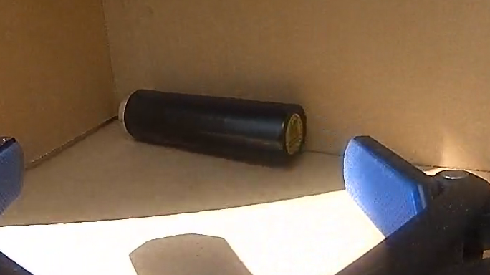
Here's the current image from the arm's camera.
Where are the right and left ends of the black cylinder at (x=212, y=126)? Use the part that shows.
(x=305, y=141) and (x=120, y=108)
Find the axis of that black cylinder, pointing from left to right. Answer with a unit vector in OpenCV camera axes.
(0.90, 0.16, -0.41)
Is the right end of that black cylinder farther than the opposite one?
No.
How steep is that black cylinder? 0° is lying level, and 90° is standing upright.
0 degrees.
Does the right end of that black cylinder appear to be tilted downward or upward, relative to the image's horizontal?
Down.
